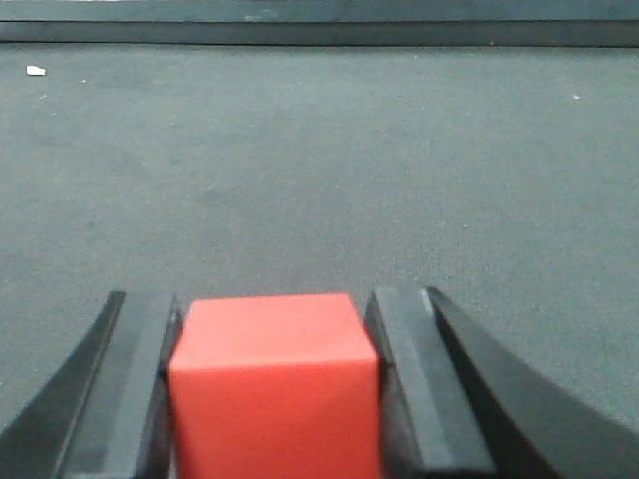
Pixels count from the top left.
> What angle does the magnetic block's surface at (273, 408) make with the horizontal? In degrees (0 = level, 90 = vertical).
69 degrees
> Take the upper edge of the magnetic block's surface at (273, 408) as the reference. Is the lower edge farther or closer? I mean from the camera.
Farther
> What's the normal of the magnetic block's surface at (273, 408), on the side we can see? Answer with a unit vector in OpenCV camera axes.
x=0.08, y=0.28, z=-0.96
